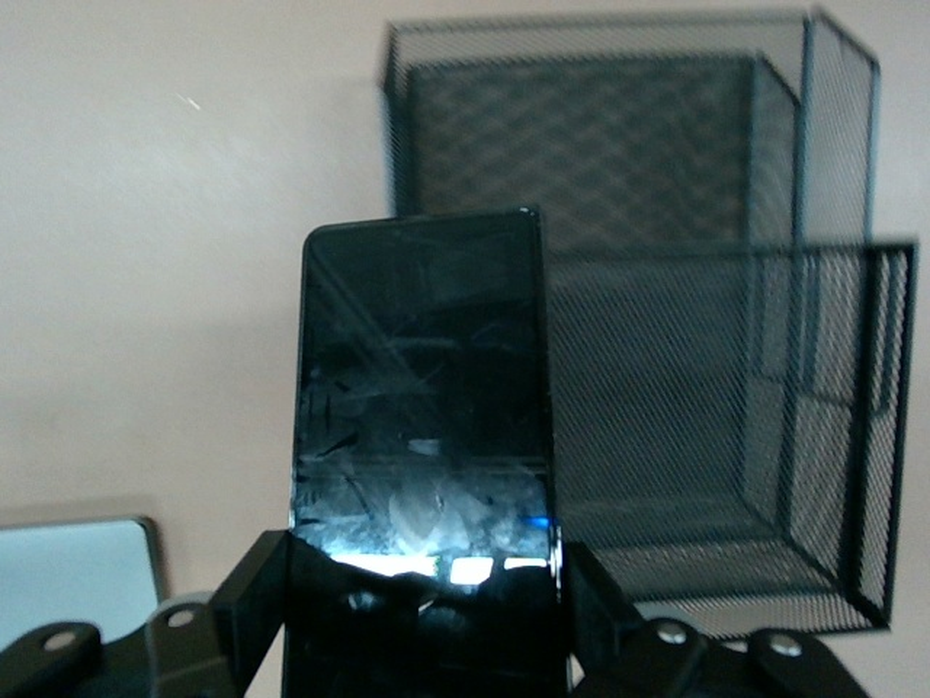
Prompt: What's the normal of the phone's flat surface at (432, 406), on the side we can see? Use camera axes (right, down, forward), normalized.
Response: x=-0.14, y=-0.22, z=-0.96

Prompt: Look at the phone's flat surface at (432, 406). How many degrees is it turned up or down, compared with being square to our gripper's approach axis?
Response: 20 deg up

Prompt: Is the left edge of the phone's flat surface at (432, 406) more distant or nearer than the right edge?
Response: more distant

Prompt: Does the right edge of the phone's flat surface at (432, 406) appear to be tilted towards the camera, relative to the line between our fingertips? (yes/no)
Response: yes

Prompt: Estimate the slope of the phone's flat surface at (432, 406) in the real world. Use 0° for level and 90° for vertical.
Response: 23 deg

